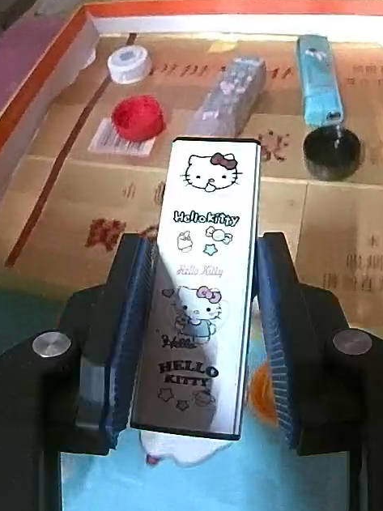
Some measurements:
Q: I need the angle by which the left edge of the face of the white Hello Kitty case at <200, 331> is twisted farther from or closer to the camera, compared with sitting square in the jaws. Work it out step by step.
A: Normal (right, down, forward): x=-0.17, y=-0.28, z=-0.94
Line between the fingertips: x=1.00, y=0.01, z=-0.03
Result: farther from the camera by 8 degrees
